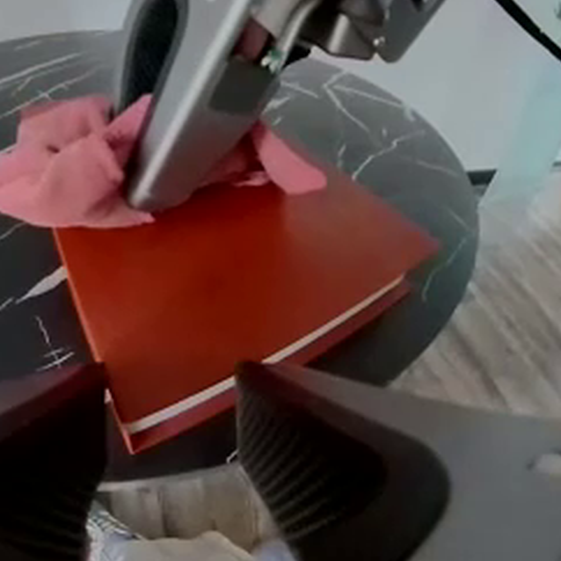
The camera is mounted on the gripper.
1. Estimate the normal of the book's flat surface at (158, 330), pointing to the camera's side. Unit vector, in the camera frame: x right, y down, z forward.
[0.26, -0.61, -0.75]
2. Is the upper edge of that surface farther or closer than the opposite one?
Farther.
